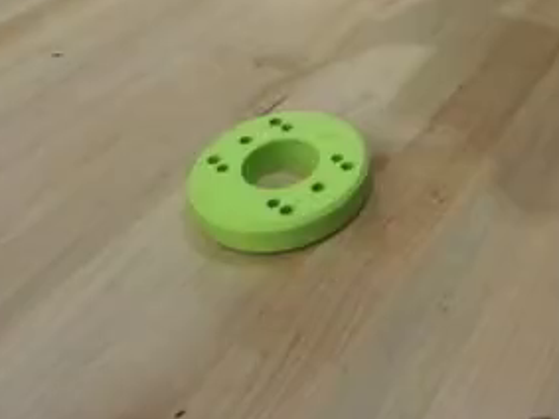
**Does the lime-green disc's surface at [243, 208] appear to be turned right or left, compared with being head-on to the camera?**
left

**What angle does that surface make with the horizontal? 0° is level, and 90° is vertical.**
1 deg

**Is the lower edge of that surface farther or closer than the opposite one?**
closer

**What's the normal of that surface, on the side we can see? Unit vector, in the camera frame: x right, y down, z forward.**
x=-0.20, y=-0.68, z=-0.70

